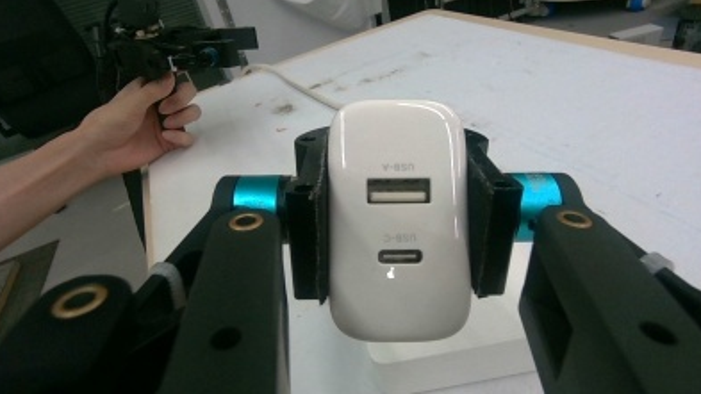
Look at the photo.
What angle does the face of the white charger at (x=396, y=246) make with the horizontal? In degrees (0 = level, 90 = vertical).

53 deg

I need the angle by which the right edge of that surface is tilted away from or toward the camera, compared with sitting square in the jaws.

toward the camera by 4 deg

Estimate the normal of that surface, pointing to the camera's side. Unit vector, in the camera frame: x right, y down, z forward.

[-0.08, 0.03, -1.00]

